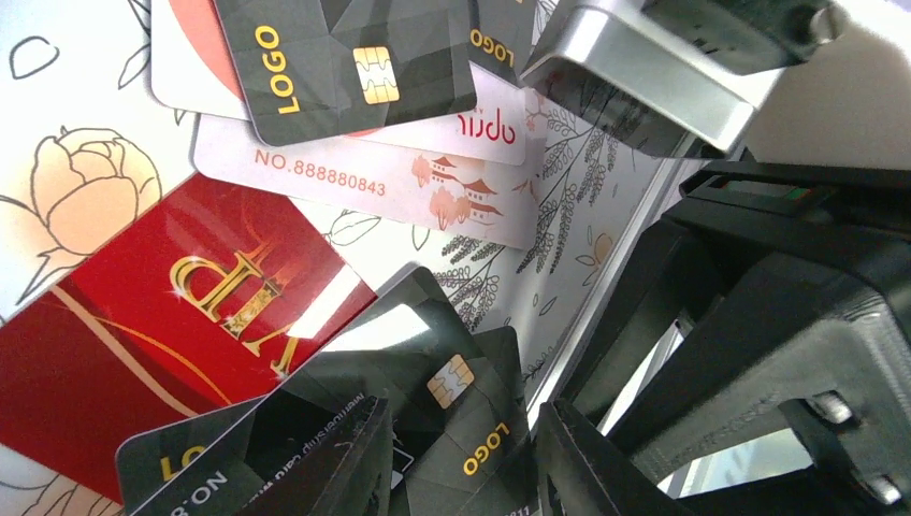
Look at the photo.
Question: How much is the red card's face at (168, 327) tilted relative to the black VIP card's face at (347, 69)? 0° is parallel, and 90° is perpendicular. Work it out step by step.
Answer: Normal (right, down, forward): [0.62, 0.03, -0.78]
Other normal: [0.62, 0.03, -0.79]
Result: 0 deg

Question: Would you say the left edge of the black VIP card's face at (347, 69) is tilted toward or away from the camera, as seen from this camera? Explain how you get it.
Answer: Normal (right, down, forward): [0.62, 0.03, -0.79]
Result: toward

